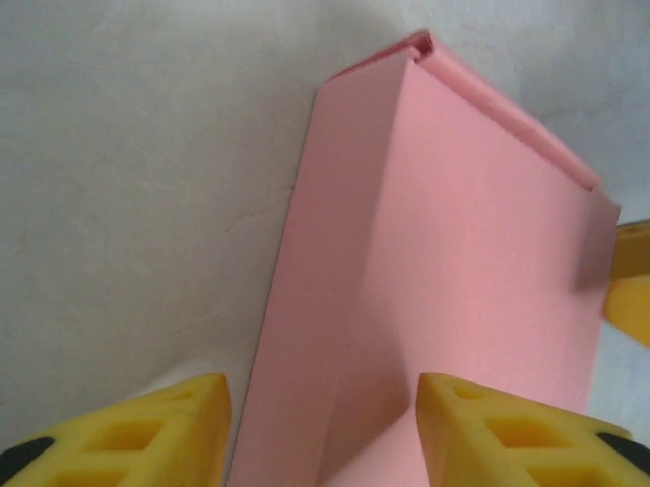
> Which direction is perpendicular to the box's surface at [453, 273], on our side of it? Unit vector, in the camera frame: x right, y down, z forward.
x=0.57, y=0.08, z=-0.82
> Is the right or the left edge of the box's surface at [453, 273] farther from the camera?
right
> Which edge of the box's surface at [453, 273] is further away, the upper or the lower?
lower
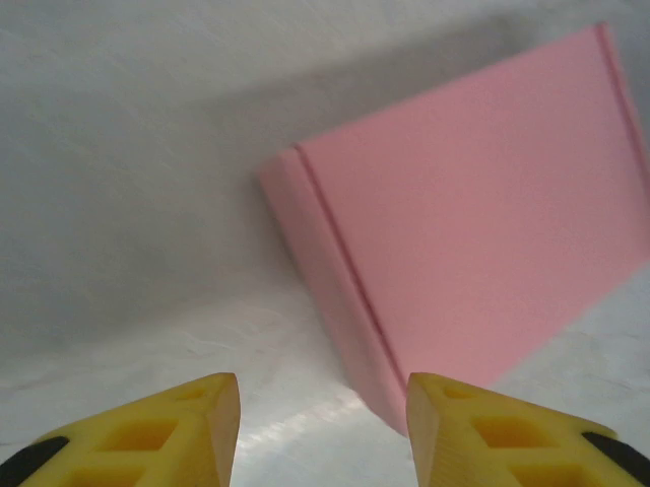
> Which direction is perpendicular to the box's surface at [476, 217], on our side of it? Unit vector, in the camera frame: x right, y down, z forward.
x=0.37, y=-0.01, z=-0.93
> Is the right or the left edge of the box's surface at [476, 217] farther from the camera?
right
